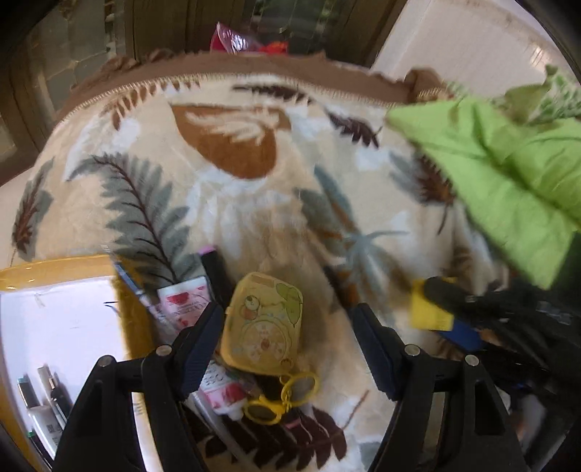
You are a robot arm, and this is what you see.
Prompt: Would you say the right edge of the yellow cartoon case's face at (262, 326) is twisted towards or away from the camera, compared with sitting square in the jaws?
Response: away

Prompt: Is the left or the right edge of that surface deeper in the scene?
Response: right

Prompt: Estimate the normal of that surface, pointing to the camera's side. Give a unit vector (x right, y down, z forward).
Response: [0.50, -0.45, -0.74]

